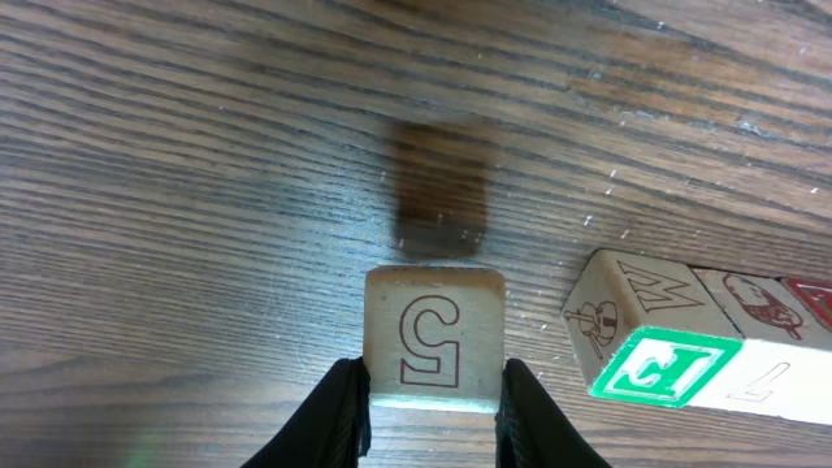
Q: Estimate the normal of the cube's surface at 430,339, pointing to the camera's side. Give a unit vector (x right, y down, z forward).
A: x=-0.06, y=-0.11, z=-0.99
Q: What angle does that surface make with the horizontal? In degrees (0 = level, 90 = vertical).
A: 42°
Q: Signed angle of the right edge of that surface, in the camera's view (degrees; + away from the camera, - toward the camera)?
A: -1
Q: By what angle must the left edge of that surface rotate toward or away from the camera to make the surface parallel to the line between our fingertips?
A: turn it toward the camera by 3°
